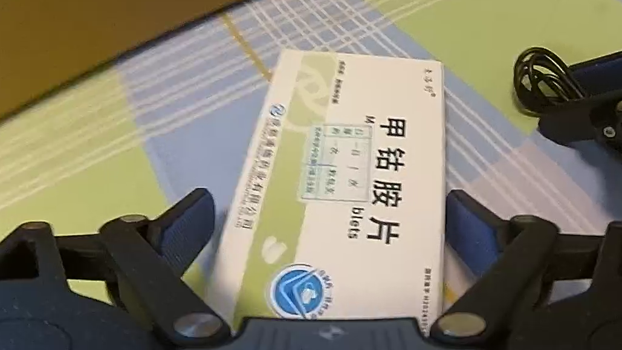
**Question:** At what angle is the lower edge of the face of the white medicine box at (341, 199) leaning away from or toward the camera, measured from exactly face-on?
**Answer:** Toward the camera by 31°.

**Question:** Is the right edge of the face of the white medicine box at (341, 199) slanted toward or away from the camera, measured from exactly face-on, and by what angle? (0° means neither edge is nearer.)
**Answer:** 0°.

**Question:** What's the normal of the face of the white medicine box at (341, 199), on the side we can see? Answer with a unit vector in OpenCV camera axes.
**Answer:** x=-0.05, y=-0.57, z=-0.82

